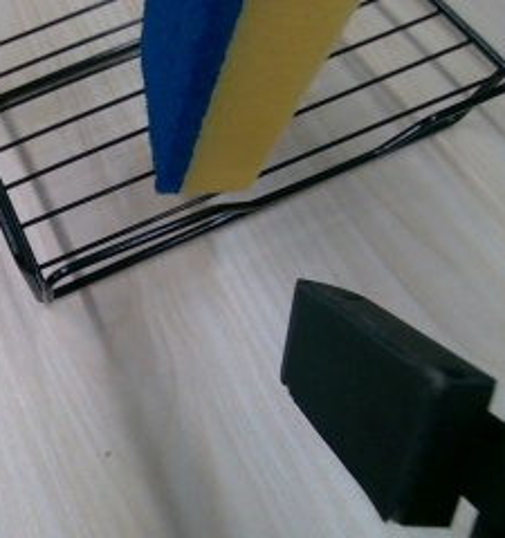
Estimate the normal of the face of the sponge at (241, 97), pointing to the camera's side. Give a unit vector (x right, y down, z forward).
[0.15, 0.91, -0.39]
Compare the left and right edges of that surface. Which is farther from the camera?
Right
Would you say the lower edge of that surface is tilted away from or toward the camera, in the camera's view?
Away
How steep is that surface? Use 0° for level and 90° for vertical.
87°
